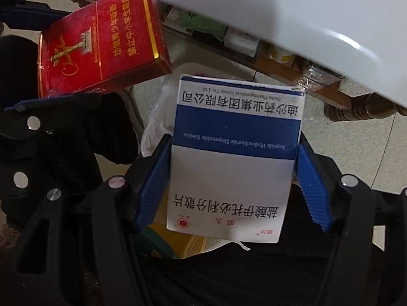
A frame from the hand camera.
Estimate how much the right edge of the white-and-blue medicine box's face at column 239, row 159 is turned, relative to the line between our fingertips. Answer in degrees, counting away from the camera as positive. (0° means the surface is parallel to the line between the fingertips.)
0

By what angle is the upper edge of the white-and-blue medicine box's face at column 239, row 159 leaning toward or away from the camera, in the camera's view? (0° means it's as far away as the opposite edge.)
13 deg toward the camera

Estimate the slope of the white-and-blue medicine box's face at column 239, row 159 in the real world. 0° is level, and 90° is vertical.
4 deg

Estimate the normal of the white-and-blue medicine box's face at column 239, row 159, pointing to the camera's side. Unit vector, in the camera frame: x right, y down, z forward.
x=-0.13, y=0.19, z=-0.97

